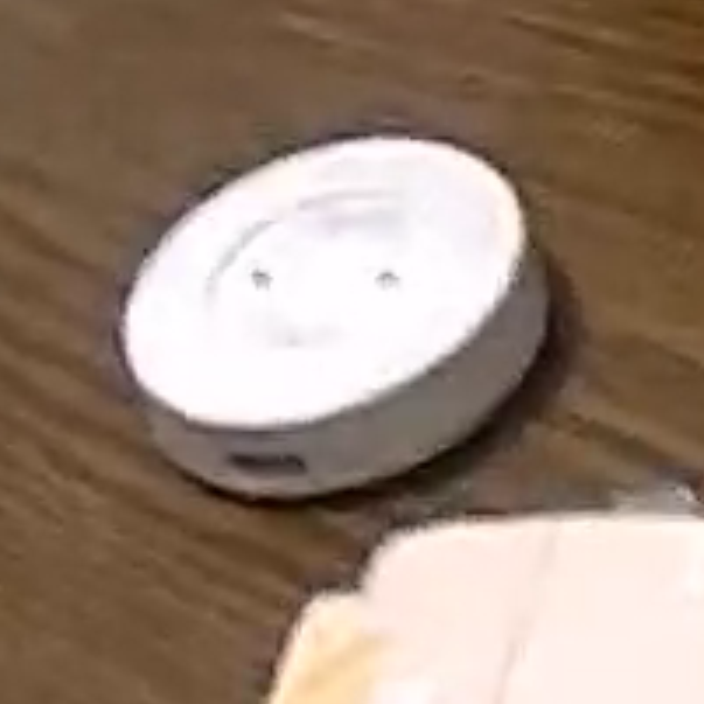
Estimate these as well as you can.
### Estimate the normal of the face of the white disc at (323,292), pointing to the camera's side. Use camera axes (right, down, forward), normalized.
[-0.30, -0.75, -0.59]

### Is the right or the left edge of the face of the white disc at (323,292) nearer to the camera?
The right edge

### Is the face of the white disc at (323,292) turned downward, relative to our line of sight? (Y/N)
N

